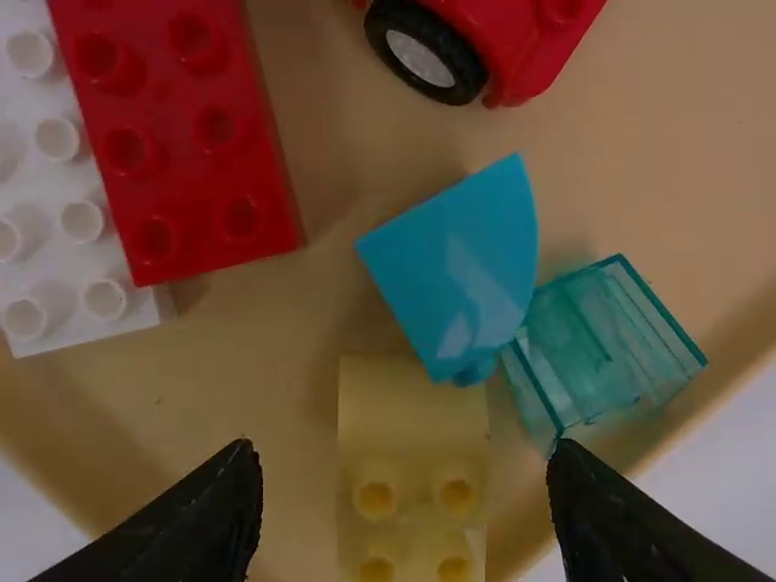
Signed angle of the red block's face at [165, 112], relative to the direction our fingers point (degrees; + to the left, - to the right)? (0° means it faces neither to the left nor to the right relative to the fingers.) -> -6
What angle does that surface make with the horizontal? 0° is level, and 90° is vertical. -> 2 degrees
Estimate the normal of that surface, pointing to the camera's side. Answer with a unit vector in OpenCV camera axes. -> x=0.07, y=0.13, z=-0.99
